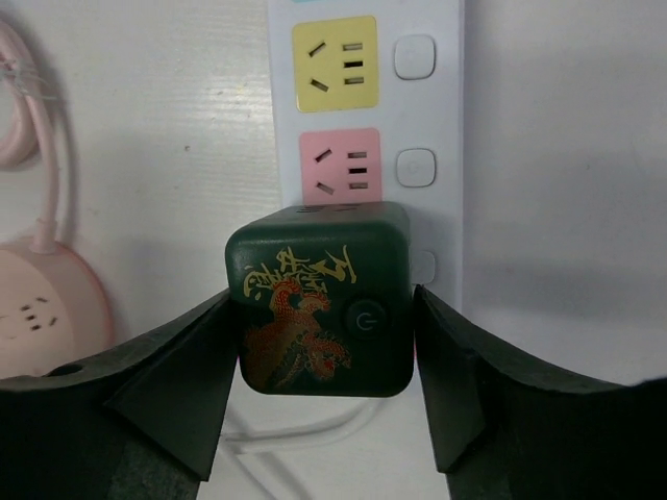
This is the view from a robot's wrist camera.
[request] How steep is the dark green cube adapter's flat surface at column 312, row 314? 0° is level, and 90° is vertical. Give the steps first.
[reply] Normal (right, down, forward): [-0.16, 0.19, -0.97]
Up: [-0.26, 0.23, -0.94]
Result: 6 degrees
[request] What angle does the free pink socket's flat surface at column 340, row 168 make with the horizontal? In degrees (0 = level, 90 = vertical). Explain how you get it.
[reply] Normal (right, down, forward): [-0.24, 0.23, -0.94]
Up: [-0.26, 0.23, -0.94]
Result: 1 degree
